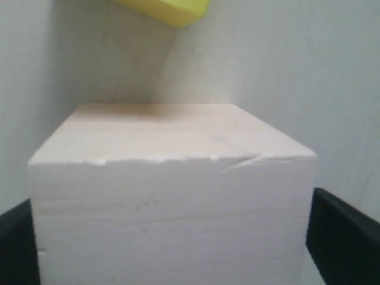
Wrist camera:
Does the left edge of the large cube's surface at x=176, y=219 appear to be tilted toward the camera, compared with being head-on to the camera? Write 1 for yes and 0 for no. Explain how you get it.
Normal (right, down, forward): x=0.18, y=0.30, z=-0.94
Result: 1
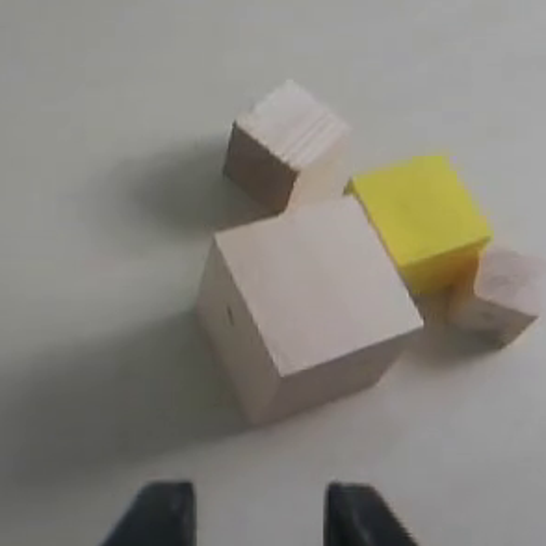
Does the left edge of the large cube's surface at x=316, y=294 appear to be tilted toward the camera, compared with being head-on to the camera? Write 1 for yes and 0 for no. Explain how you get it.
Normal (right, down, forward): x=0.18, y=-0.47, z=-0.86
Result: 1
